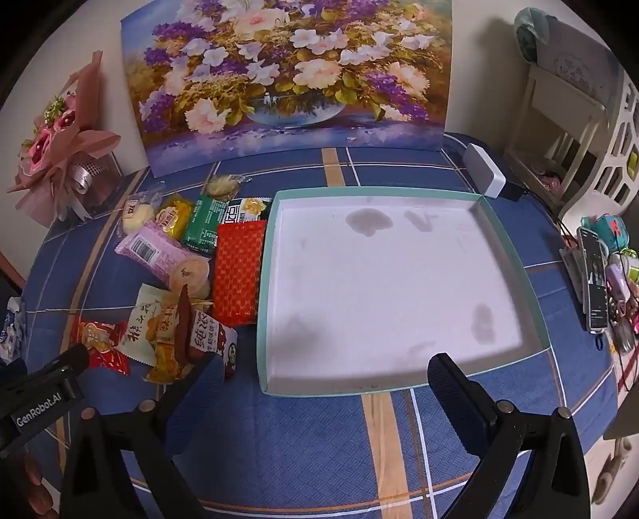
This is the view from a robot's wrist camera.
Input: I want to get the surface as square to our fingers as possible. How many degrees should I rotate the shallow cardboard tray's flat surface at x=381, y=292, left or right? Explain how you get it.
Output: Normal (right, down, forward): (-0.04, -0.58, -0.81)
Fingers: (0.01, -0.17, 0.99)
Result: turn it right by 2 degrees
